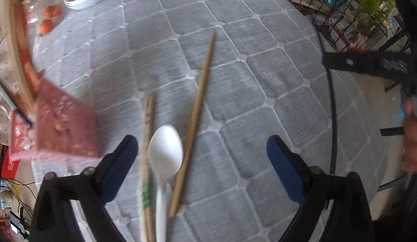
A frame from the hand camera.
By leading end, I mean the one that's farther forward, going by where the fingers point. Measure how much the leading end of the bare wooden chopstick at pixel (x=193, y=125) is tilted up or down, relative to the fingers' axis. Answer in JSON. {"direction": "up", "degrees": 49}
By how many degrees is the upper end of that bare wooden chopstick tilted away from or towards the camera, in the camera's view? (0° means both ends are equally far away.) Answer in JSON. {"direction": "away", "degrees": 18}
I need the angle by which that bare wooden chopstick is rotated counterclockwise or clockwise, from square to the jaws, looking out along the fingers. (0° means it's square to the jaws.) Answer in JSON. {"direction": "clockwise", "degrees": 15}
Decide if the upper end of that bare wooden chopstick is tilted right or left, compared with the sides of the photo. right
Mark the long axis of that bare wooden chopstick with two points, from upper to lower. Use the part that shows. (x=214, y=32) and (x=172, y=217)
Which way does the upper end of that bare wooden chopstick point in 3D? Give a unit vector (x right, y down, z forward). [0.19, -0.95, 0.27]
